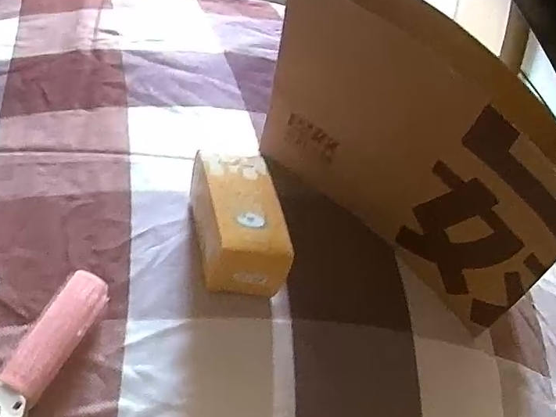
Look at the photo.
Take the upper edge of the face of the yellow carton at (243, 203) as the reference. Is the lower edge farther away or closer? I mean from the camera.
Closer
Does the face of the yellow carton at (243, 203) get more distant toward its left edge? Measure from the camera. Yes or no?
No
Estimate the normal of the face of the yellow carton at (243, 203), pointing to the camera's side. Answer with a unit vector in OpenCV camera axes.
[0.32, -0.66, -0.69]
